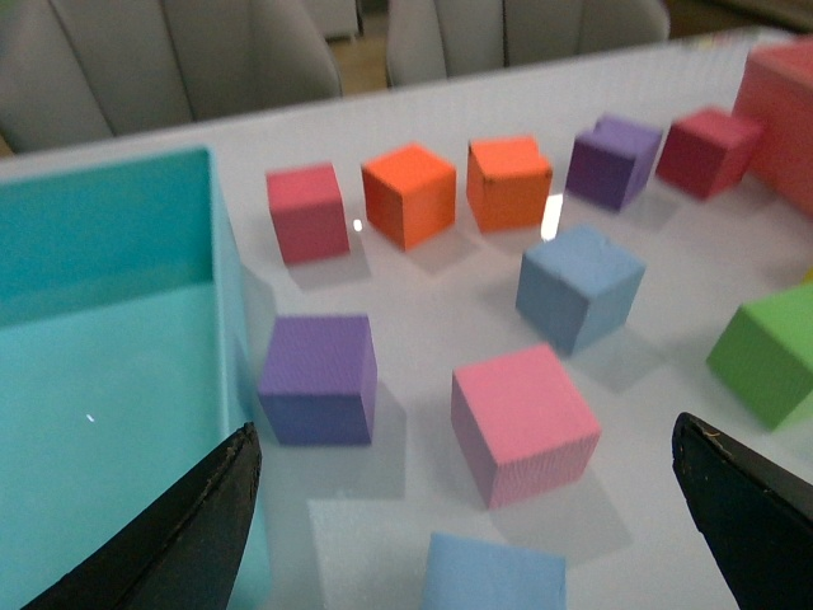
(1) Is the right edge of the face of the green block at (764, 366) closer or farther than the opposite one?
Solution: closer
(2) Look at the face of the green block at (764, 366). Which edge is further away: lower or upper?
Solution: lower
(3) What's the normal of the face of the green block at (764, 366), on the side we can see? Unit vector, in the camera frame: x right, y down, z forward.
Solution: (-0.92, 0.32, -0.24)
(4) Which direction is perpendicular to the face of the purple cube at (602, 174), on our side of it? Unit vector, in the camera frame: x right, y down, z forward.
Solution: (-0.65, 0.56, -0.51)
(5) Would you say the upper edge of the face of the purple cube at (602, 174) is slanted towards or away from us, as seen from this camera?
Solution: towards
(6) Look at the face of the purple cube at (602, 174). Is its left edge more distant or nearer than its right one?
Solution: more distant
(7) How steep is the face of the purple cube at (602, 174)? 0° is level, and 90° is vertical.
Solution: 90 degrees
